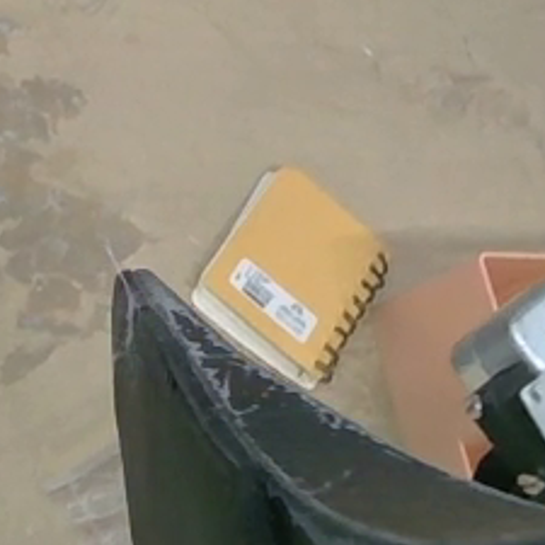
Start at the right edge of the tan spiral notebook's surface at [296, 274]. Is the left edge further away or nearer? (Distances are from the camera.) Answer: Nearer.
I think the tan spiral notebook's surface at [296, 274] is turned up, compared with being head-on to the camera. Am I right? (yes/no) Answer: Yes.
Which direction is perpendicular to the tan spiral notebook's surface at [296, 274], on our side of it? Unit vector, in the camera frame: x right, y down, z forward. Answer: (0.50, -0.39, -0.78)
